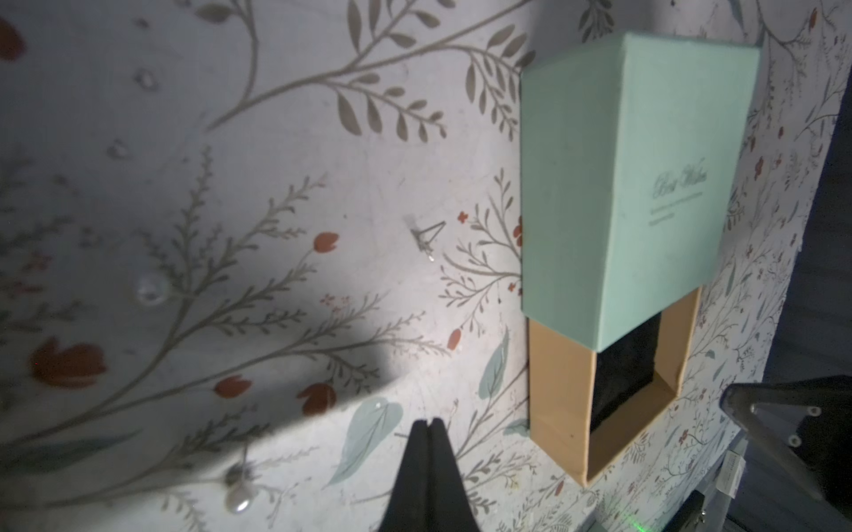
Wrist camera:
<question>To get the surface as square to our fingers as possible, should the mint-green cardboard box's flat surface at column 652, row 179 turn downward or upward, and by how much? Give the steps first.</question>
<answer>Normal (right, down, forward): [0.49, 0.25, -0.84]
Fingers: [0.00, -0.45, 0.89]
Result: Turn it 10 degrees downward</answer>
